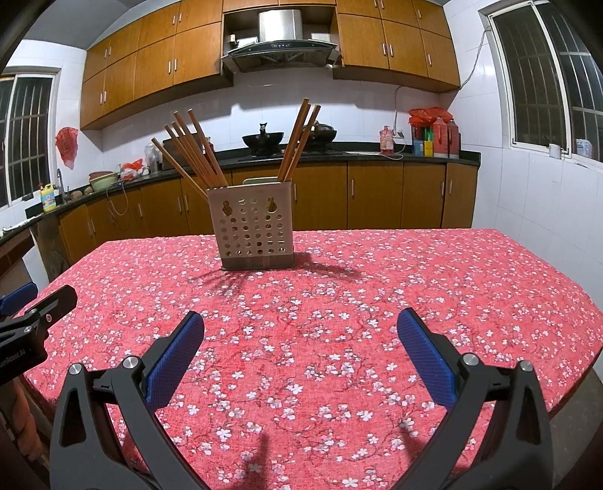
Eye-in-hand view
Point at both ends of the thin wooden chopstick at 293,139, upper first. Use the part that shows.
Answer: 308,98 and 279,181
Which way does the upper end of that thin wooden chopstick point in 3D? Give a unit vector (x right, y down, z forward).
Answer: x=0.31, y=-0.68, z=-0.67
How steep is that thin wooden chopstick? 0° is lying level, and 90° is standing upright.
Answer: 61 degrees
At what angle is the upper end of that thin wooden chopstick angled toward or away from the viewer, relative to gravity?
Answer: 22 degrees toward
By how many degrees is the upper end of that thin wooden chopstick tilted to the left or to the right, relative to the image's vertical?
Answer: 19 degrees right
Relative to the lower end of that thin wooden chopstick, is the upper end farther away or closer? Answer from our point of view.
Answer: closer
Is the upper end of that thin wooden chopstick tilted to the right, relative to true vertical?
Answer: yes
